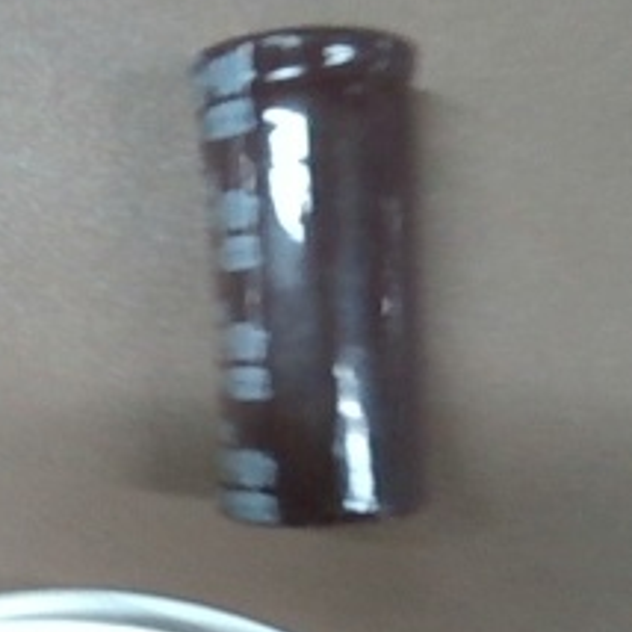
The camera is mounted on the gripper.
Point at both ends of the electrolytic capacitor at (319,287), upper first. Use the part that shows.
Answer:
(318,27) and (319,523)
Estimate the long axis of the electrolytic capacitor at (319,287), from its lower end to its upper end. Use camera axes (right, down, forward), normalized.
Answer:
(-0.01, -1.00, 0.06)
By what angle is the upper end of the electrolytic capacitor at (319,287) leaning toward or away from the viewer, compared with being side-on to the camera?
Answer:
5° away from the viewer.
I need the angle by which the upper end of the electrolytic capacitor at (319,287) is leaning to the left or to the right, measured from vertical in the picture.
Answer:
0°.
